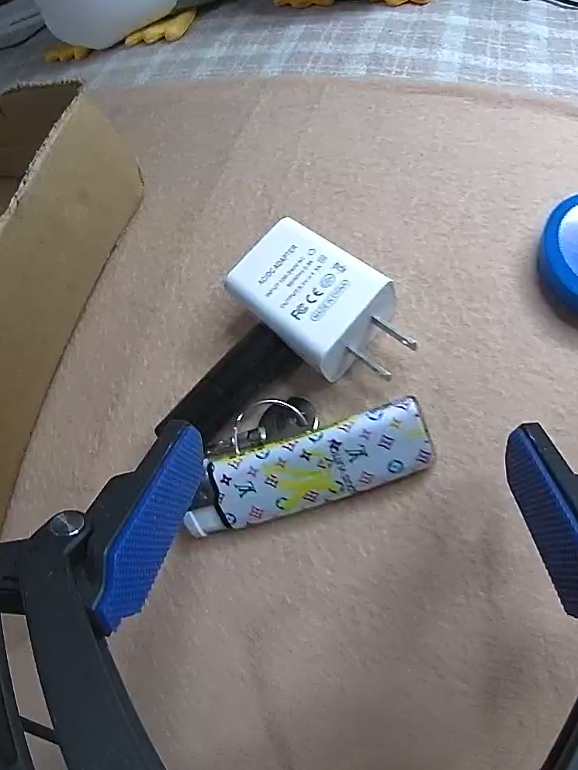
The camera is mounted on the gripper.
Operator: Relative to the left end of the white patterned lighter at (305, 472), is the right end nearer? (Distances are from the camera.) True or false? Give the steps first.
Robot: Ends: right (427, 425); left (181, 513)
Axis, left to right (right, down, forward): [0.91, -0.36, -0.18]
Result: true
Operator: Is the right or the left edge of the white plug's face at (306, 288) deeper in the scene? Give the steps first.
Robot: Normal (right, down, forward): [-0.28, -0.29, -0.91]
Result: left
